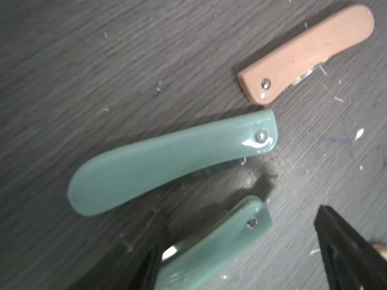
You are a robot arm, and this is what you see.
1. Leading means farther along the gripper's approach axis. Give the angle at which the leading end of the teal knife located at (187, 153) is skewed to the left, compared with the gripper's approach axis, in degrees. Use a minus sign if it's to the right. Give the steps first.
Ends: right (277, 125); left (66, 191)
Axis, left to right (right, down, forward): (0.96, -0.26, 0.03)
Fingers: (0.18, -0.60, 0.78)
Result: -69
